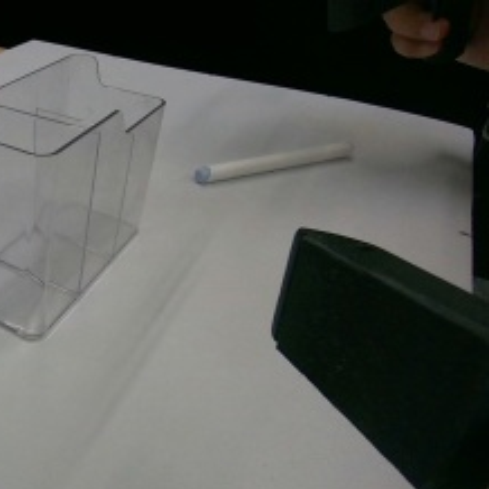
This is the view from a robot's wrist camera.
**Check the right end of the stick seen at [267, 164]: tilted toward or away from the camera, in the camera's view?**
Away

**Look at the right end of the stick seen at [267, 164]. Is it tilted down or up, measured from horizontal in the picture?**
Up

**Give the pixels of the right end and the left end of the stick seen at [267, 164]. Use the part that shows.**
[351, 149] and [193, 177]

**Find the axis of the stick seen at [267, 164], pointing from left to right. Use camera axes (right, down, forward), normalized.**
x=0.74, y=-0.18, z=0.65

